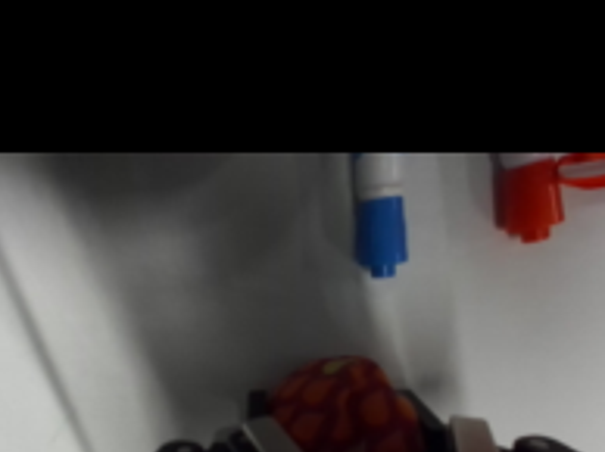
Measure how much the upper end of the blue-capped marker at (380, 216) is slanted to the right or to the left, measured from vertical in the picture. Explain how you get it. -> Ends: upper (374, 149); lower (385, 277)
Result: Left by 5 degrees
